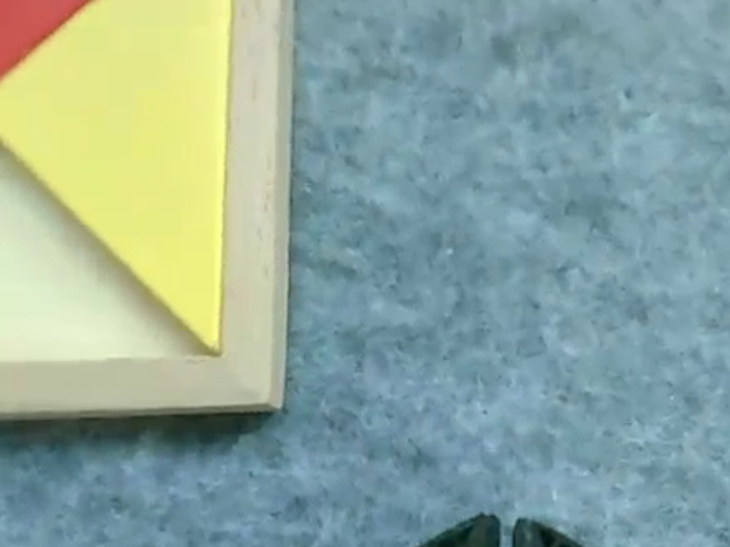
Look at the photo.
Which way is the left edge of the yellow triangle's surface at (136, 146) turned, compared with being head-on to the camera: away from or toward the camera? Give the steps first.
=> Normal (right, down, forward): (-0.18, -0.30, -0.94)
Result: away from the camera
